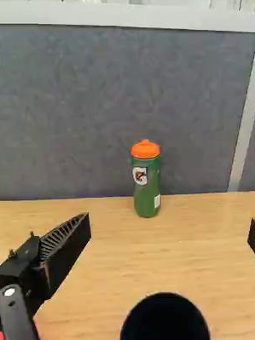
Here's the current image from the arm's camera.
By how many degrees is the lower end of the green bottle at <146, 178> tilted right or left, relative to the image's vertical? 2° right
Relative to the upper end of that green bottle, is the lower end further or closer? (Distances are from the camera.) Further
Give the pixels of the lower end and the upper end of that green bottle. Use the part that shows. <148, 217> and <145, 139>
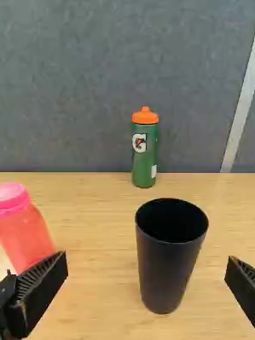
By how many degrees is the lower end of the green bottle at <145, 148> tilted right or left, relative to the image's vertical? 3° left
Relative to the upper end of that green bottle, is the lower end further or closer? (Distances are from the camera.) Further
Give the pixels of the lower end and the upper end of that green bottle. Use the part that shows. <142, 187> and <147, 106>
